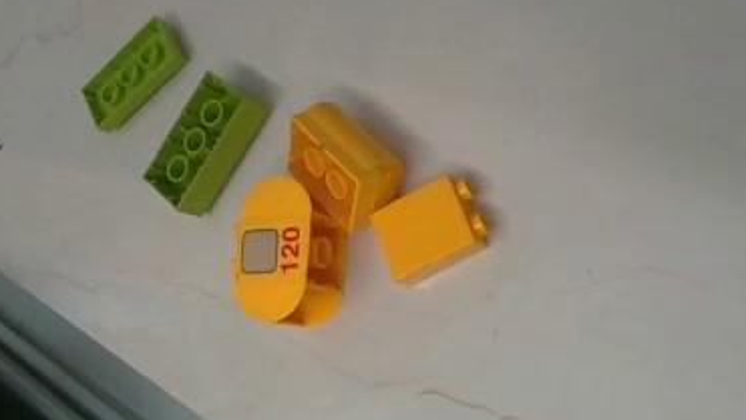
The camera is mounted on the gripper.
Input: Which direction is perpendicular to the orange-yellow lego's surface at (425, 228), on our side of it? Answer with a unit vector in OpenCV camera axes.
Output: x=-0.48, y=-0.22, z=-0.85
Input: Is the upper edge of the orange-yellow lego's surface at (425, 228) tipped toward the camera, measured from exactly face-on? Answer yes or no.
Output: no
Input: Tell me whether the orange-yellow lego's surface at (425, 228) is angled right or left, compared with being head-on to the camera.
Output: left
